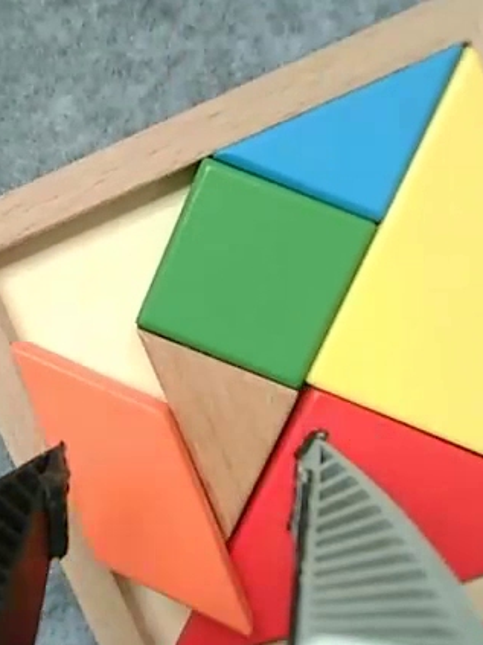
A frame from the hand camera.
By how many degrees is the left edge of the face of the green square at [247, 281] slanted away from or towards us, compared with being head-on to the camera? towards us by 5 deg
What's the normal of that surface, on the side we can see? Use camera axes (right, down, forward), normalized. (0.07, 0.09, -0.99)
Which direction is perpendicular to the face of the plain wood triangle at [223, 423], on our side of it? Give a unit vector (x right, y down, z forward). (0.06, 0.11, -0.99)
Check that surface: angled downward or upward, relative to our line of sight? downward
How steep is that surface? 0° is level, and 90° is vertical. 2 deg
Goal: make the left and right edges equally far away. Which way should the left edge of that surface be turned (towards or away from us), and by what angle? turn it away from us by 2 deg
